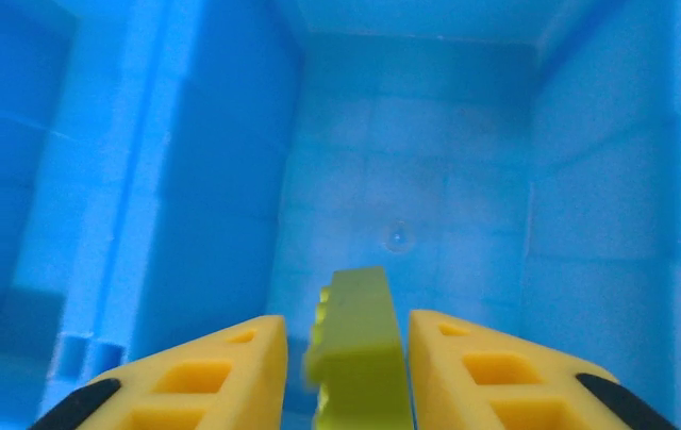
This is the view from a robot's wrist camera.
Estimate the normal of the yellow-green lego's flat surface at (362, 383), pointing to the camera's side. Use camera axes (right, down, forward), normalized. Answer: [-0.10, 0.12, -0.99]
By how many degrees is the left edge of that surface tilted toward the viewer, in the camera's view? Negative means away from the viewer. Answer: -4
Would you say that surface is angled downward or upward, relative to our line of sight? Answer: down
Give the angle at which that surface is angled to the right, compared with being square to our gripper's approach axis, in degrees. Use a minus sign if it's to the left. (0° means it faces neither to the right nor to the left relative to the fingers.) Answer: -6
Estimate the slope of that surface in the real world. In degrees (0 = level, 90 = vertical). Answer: 11°
